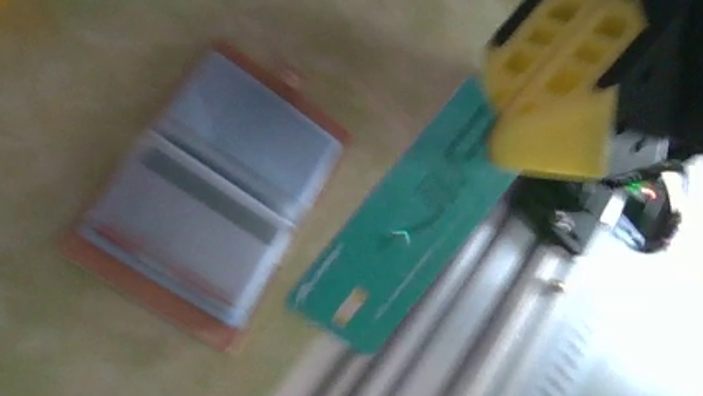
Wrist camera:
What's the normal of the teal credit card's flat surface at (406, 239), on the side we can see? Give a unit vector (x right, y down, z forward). (0.56, 0.41, -0.71)
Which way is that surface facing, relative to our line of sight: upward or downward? Downward
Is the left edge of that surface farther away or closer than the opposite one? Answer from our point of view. Closer
